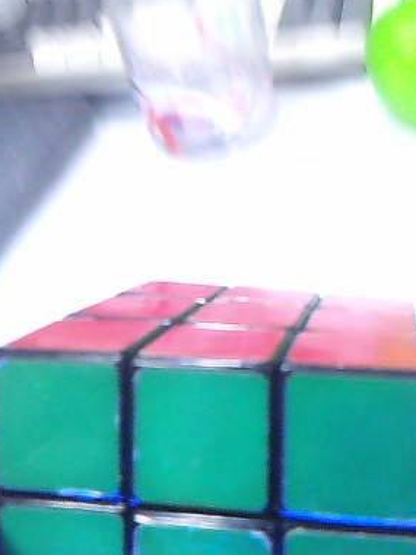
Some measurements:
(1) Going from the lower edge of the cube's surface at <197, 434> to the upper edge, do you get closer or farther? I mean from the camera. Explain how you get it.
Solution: Normal (right, down, forward): x=-0.25, y=0.21, z=-0.95
Result: closer
